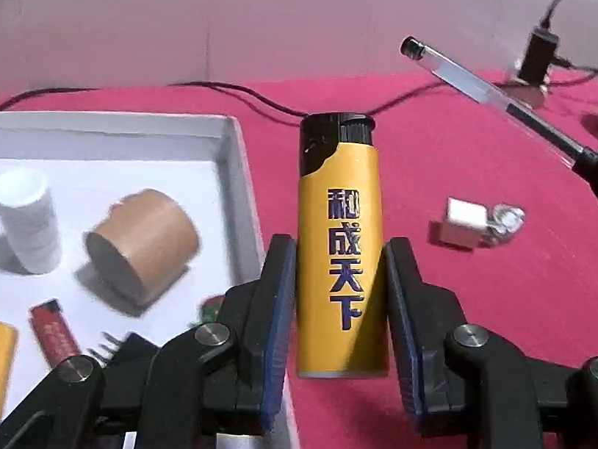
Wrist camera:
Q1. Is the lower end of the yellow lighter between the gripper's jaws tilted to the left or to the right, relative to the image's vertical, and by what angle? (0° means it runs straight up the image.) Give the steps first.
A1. Ends: lower (340, 378); upper (337, 113)
Result: 1 degree right

